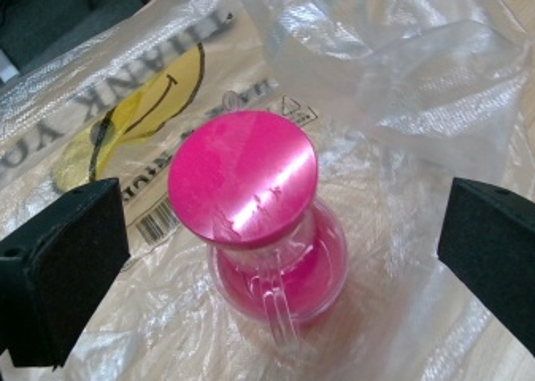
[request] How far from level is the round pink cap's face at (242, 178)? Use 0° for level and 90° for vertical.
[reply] 1°
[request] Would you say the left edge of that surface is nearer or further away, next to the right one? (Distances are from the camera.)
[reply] further away
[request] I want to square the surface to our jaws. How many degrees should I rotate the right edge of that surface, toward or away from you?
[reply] turn it 12° away from me
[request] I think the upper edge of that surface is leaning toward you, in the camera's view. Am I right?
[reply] no
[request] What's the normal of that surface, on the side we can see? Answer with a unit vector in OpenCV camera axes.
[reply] (-0.17, -0.44, -0.88)
